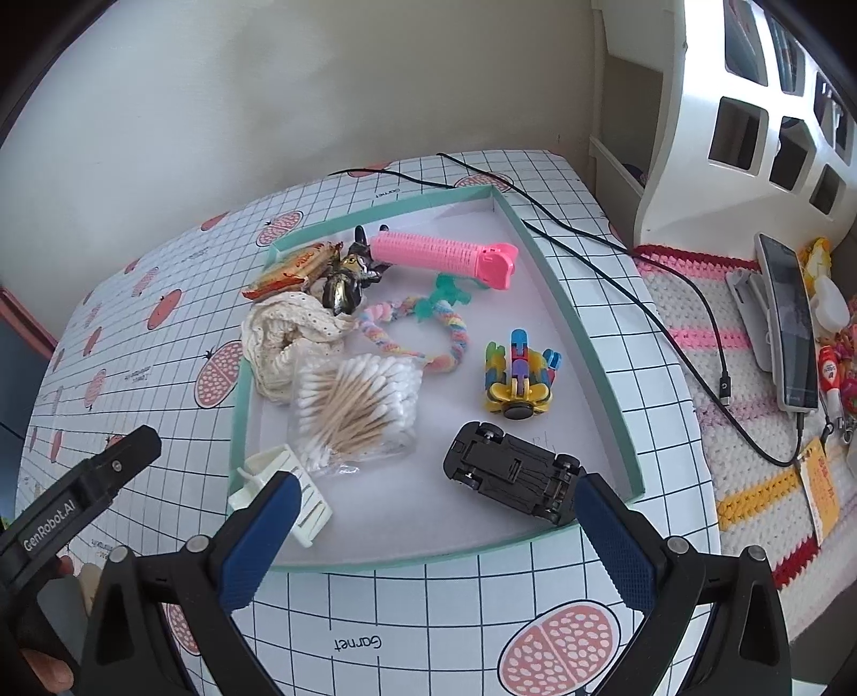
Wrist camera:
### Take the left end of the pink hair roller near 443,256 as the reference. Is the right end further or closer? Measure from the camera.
Closer.

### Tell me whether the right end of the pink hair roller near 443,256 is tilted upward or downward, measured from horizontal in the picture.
Downward.

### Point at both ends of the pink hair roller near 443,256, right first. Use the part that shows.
514,270 and 370,245

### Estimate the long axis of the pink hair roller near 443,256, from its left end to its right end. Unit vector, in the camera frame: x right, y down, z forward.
[0.93, 0.24, -0.27]

